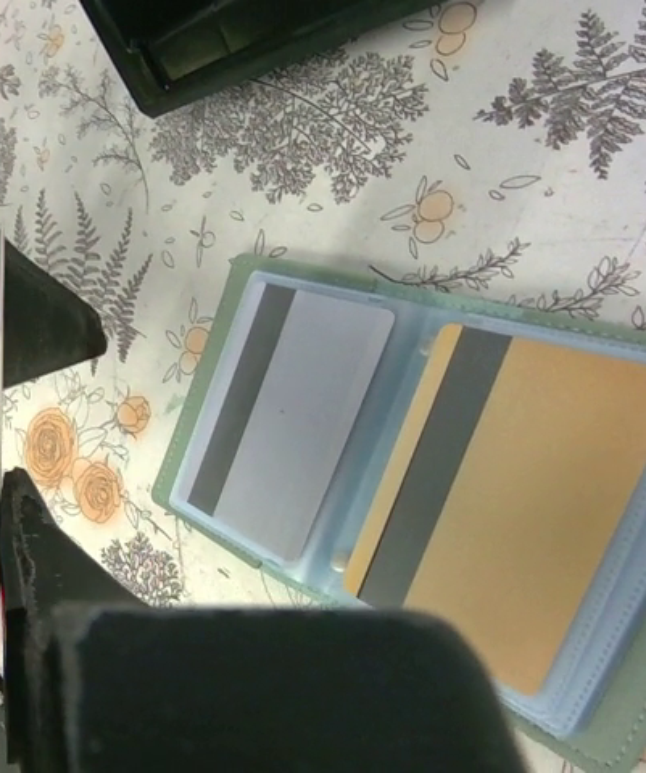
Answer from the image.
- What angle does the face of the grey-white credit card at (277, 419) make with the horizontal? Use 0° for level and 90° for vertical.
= 4°
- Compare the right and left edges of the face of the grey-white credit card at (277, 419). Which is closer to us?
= right
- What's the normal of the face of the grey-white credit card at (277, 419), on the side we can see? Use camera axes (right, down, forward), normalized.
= [-0.49, -0.16, -0.86]
